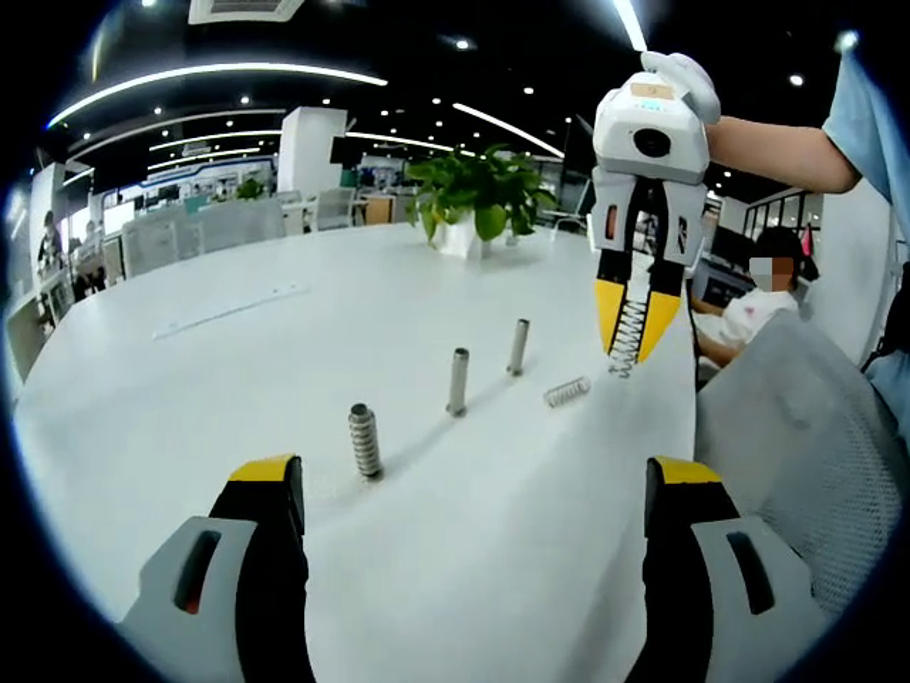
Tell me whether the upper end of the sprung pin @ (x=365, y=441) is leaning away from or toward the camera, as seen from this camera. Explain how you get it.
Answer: Ends: upper (x=360, y=403); lower (x=371, y=479)
Axis, lower to upper (right, down, forward): x=0.11, y=-0.88, z=-0.47
Result: toward
